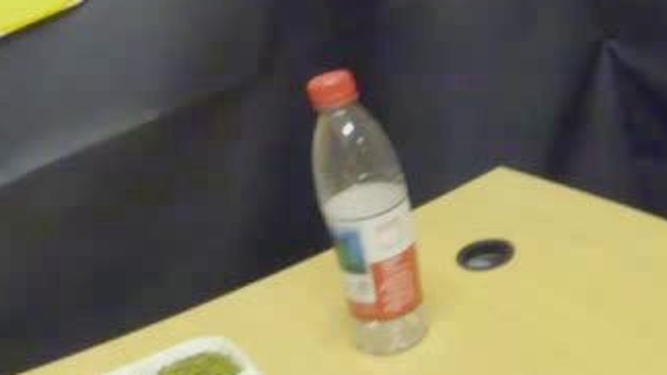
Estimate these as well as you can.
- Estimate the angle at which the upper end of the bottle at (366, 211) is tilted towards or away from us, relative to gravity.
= Away from us by 5 degrees
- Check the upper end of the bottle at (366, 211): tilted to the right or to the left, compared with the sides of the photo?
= To the left
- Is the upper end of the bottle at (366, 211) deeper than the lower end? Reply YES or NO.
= NO
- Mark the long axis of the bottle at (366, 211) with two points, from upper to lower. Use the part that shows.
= (322, 73) and (395, 351)
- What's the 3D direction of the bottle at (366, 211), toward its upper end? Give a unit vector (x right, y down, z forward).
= x=-0.25, y=-0.94, z=-0.21
